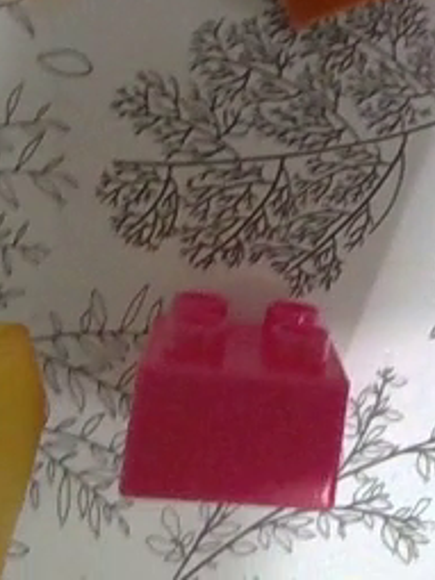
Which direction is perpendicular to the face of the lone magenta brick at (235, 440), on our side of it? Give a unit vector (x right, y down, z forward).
(0.00, 0.22, -0.98)

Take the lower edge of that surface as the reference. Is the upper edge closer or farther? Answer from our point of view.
Closer

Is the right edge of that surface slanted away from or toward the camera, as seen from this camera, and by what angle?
Away from the camera by 1°

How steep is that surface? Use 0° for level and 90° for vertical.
1°

